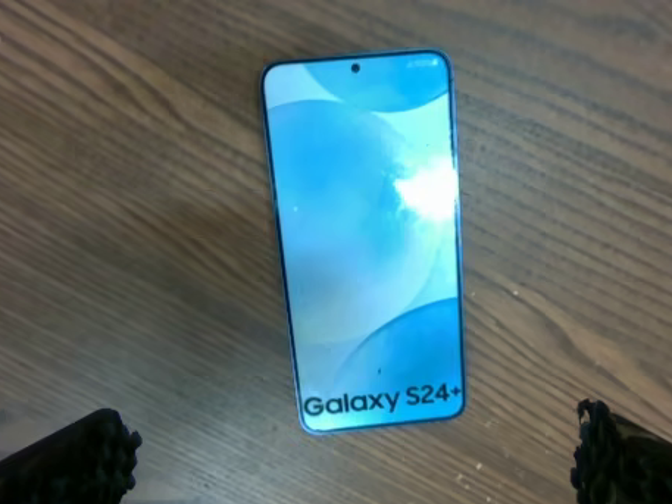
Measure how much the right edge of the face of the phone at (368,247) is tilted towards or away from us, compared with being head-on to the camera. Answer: Away from us by 4°
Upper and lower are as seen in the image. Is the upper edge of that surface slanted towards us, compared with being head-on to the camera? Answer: Yes
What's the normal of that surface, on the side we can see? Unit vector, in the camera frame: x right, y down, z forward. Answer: [0.01, 0.17, -0.99]
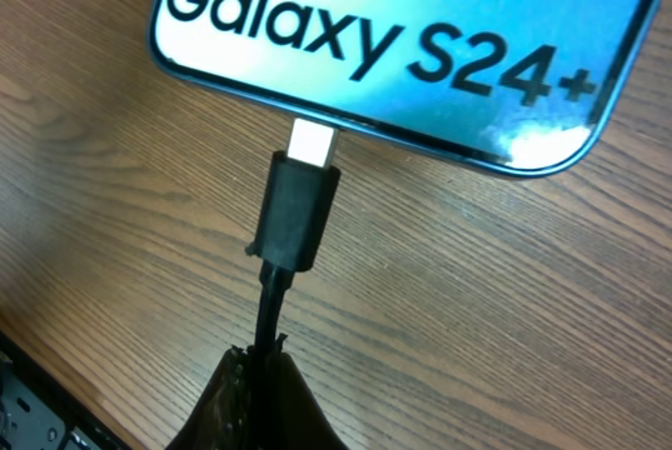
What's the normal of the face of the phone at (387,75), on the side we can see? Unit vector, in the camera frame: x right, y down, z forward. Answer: [-0.14, 0.09, -0.99]
